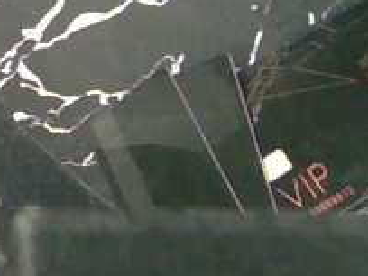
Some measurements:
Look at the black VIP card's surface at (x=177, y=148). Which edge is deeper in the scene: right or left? The left edge
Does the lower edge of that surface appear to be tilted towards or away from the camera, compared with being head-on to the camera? Towards the camera
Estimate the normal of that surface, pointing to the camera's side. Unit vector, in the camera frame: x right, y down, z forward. (-0.48, -0.17, -0.86)
